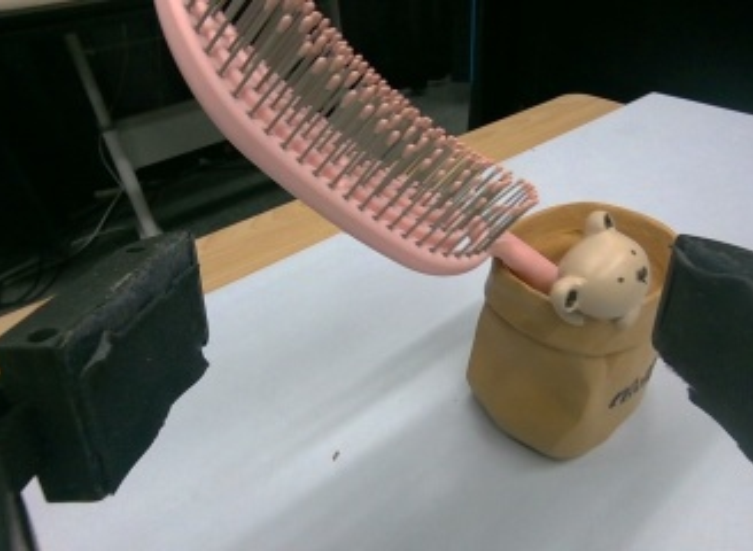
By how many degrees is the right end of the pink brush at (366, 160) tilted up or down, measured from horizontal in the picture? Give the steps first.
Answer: Ends: right (558, 277); left (144, 25)
Result: down by 31 degrees
